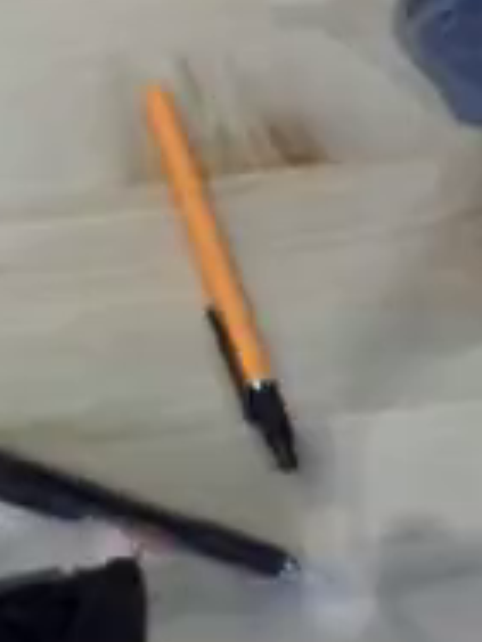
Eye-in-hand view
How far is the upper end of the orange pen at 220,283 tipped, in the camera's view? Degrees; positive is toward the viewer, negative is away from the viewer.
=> -8
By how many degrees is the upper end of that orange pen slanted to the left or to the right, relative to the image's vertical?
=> To the left by 19°
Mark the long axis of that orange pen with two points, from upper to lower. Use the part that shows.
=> 151,85 and 286,472
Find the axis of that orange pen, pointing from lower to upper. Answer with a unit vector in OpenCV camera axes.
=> x=-0.33, y=-0.94, z=0.10
